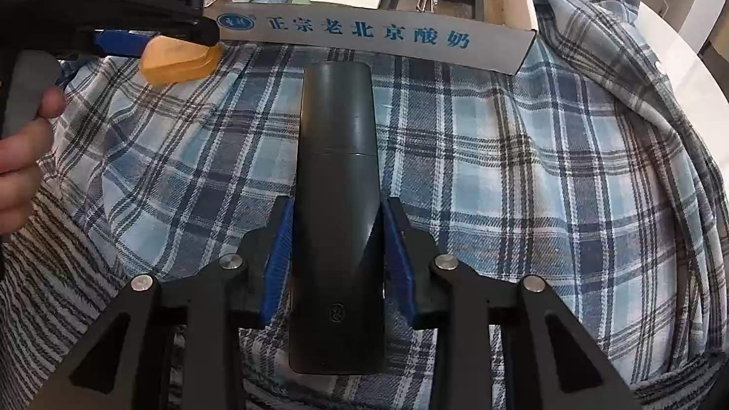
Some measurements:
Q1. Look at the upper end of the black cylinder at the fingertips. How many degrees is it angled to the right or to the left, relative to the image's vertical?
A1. 0°.

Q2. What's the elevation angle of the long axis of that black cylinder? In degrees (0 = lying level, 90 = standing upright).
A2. 2°.

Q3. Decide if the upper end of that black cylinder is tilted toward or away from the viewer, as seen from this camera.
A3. Away.

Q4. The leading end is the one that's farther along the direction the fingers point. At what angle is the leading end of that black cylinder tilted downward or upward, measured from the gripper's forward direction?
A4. 44° up.

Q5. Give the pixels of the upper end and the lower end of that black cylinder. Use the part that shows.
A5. (338, 61) and (337, 375)

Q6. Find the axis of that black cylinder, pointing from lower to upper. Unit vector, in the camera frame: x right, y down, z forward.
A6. x=-0.03, y=-0.96, z=0.29

